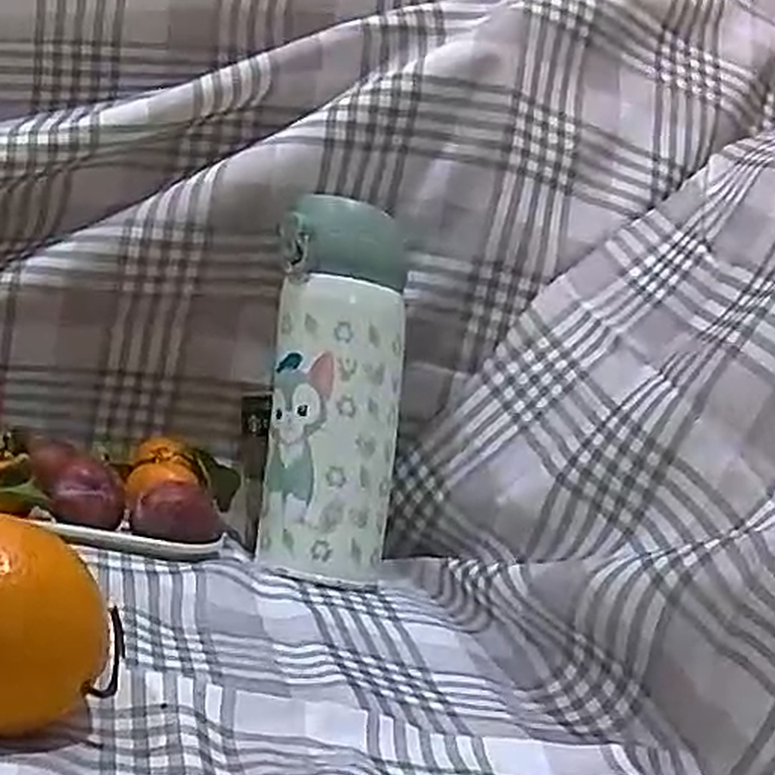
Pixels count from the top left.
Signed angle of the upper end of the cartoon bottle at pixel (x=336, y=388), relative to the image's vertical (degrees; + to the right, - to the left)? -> 4
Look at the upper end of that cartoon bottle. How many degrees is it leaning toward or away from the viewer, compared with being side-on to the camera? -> Away by 5 degrees.
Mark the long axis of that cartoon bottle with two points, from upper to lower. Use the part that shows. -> (x=343, y=198) and (x=318, y=578)
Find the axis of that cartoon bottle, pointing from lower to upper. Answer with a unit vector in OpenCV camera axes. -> (0.12, -0.99, 0.10)
